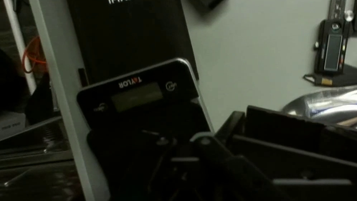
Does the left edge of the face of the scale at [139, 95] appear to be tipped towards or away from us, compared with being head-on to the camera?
away from us
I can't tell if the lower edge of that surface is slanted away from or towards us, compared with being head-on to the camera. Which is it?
away from us
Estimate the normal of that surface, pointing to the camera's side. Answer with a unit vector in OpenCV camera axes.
(-0.23, 0.27, -0.94)
